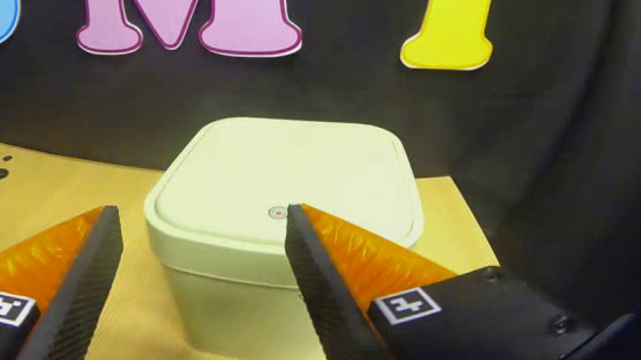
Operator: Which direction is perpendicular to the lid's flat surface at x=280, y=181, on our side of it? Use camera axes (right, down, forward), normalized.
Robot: [0.09, -0.79, -0.60]
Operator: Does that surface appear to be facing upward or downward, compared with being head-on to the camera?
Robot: upward
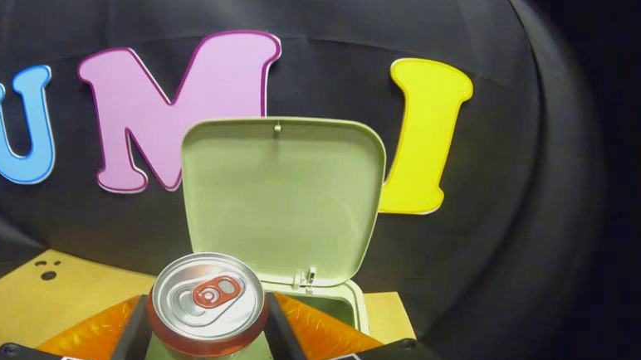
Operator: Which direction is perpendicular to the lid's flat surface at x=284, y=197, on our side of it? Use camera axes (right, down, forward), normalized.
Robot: [-0.02, 0.33, -0.94]
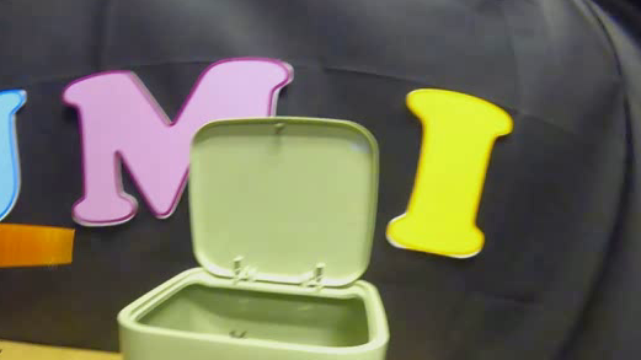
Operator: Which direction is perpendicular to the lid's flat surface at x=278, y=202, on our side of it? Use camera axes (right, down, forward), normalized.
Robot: [-0.10, 0.03, -0.99]
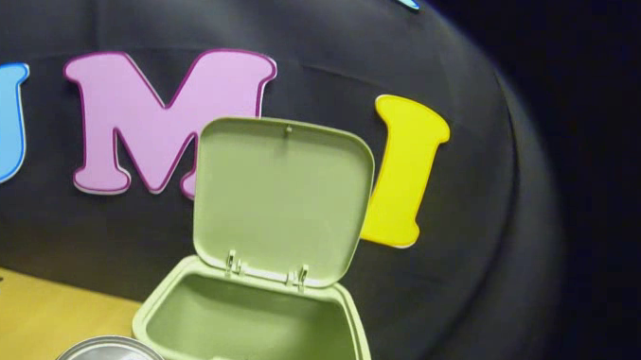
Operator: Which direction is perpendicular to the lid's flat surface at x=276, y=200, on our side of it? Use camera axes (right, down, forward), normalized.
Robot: [0.09, 0.16, -0.98]
